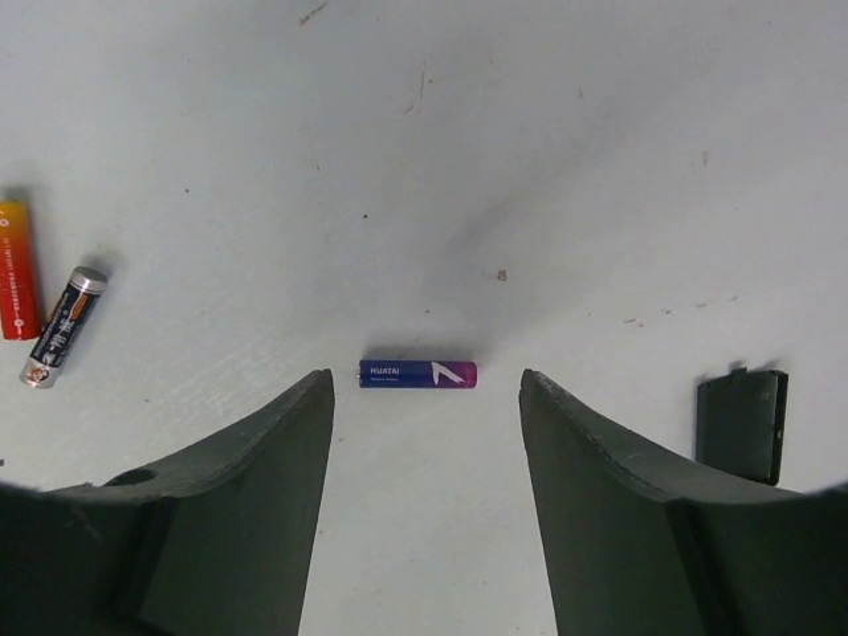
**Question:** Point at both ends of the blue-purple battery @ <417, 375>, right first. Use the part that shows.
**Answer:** <476, 376> and <358, 374>

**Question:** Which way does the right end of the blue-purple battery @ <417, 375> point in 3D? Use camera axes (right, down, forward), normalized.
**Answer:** (0.99, 0.03, 0.16)

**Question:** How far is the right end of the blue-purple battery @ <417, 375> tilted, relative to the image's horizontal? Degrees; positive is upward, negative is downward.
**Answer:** -1

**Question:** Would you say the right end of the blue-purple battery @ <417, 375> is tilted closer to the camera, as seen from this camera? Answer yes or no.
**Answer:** no

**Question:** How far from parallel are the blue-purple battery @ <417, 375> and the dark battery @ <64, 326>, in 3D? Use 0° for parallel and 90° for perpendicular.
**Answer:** 62°

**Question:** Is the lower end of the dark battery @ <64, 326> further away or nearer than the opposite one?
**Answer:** further away

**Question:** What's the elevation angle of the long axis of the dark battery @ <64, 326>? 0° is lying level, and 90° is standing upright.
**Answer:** 2°

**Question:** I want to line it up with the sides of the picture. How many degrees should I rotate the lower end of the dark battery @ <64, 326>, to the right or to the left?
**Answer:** turn it right by 27°

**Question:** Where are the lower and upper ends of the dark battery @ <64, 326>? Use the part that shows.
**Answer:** <32, 386> and <93, 268>

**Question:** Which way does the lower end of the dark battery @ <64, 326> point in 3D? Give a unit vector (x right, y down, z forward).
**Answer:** (-0.53, 0.84, 0.13)

